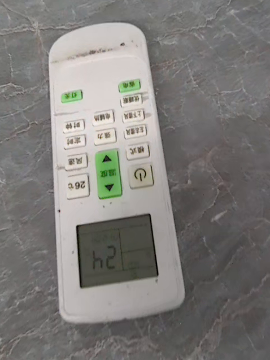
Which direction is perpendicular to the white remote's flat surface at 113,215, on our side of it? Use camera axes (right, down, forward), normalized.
(-0.12, -0.33, -0.94)
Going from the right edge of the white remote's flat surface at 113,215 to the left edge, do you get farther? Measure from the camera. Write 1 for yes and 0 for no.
1
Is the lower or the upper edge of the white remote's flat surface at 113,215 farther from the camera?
upper
